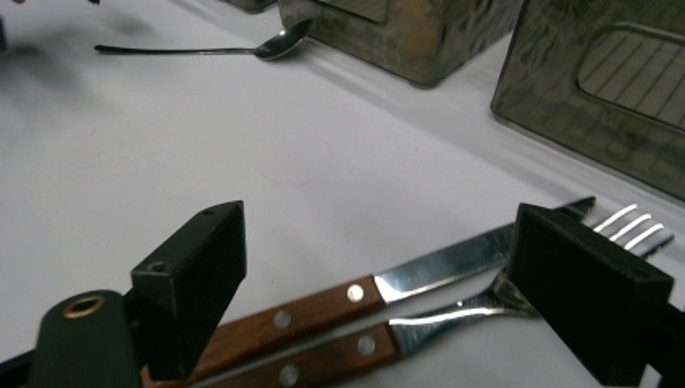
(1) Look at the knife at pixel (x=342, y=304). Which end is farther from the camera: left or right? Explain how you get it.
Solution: Ends: left (x=143, y=381); right (x=518, y=235)
Axis, right to left (right, down, forward): x=-0.92, y=0.28, z=-0.26
Result: Right.
